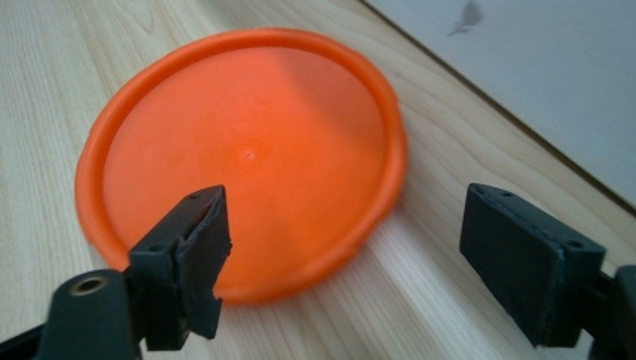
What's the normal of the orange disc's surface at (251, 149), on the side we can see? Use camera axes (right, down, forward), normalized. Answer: [-0.05, -0.45, -0.89]
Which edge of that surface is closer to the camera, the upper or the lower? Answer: lower
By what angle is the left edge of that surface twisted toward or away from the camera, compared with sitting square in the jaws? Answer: away by 3°
